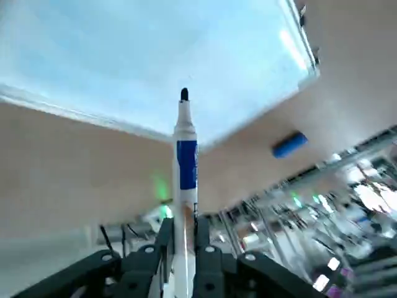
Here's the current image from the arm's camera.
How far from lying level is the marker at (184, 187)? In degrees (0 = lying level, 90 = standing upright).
58 degrees
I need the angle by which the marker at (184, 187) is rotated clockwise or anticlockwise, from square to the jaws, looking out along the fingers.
0 degrees
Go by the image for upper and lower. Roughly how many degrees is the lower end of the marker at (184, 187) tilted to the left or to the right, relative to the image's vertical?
0 degrees
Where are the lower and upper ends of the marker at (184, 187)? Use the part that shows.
(184, 297) and (185, 88)
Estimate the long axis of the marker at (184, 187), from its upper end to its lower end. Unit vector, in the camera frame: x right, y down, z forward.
[0.00, 1.00, 0.02]
